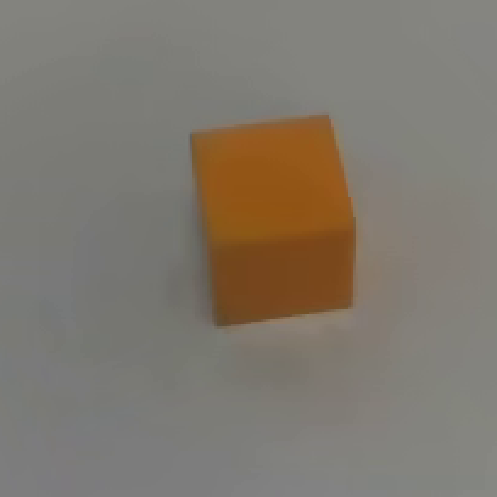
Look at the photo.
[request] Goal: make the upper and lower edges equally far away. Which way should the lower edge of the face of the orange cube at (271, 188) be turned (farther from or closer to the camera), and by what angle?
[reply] turn it 40 degrees farther from the camera
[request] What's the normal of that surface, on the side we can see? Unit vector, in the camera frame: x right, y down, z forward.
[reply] x=-0.02, y=-0.61, z=-0.79
